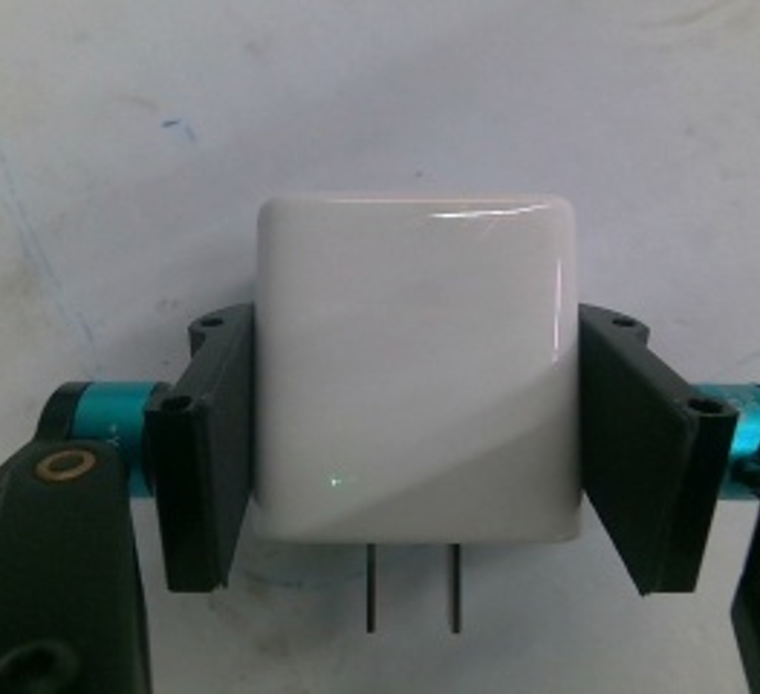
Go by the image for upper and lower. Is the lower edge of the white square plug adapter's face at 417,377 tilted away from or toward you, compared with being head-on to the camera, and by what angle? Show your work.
Normal (right, down, forward): (0.01, -0.07, -1.00)
Result: Toward by 1 deg
